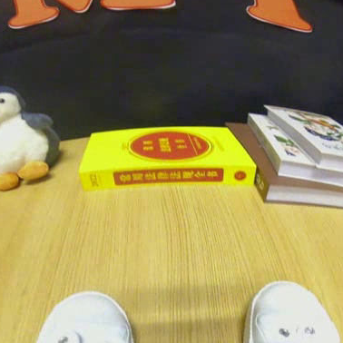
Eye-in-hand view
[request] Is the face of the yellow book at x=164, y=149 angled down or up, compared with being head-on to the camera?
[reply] up
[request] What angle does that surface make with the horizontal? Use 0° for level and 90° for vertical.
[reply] 2 degrees
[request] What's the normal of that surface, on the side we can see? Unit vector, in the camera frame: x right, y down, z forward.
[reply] [-0.03, -0.86, -0.50]
